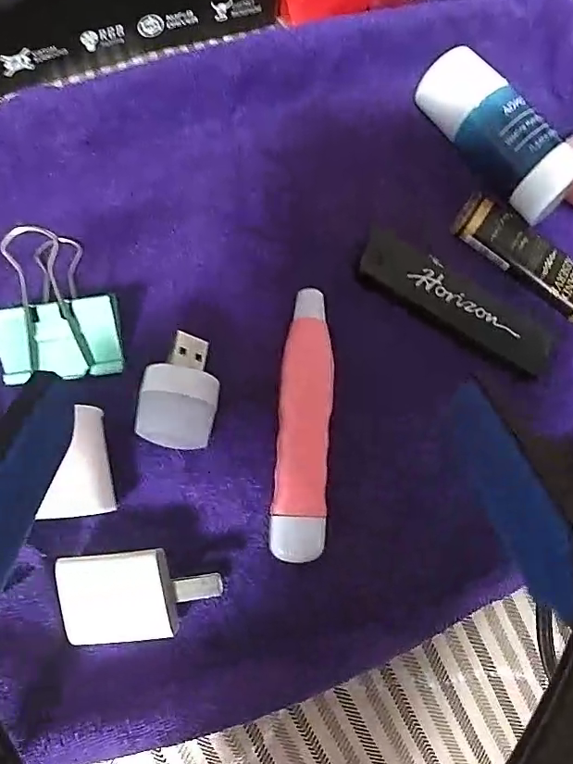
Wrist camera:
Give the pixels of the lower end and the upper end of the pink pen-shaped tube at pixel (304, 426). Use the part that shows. (296, 562) and (310, 289)
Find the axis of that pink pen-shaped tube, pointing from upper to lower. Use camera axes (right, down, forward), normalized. x=-0.05, y=0.96, z=-0.26
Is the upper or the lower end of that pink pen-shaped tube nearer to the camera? the lower end
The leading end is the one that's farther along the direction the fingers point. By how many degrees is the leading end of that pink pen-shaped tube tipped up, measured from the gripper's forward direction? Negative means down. 44
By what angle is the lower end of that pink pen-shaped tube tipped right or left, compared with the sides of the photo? 3° left
